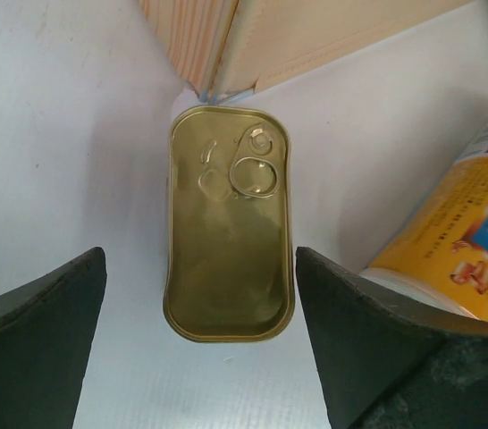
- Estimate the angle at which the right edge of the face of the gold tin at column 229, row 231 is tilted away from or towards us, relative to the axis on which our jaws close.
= Away by 6°.
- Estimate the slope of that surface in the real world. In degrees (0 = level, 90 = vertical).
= 3°.
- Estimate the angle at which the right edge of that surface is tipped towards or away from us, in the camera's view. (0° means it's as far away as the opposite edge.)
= Away by 10°.
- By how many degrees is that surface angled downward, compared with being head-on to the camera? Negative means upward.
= -6
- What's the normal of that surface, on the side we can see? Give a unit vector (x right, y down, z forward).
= (0.21, -0.15, -0.97)
